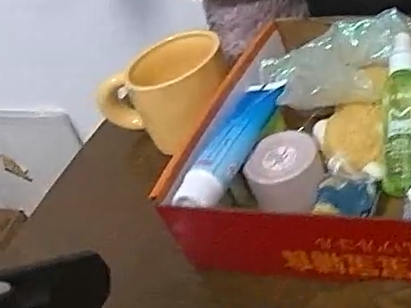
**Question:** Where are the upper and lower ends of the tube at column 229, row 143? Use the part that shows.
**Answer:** column 276, row 75 and column 185, row 213

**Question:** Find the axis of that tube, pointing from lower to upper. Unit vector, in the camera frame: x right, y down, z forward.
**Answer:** x=0.42, y=-0.59, z=0.69

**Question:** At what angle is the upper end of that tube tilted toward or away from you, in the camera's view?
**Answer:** 47 degrees away

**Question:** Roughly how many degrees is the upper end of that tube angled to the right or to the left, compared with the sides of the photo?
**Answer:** 34 degrees right

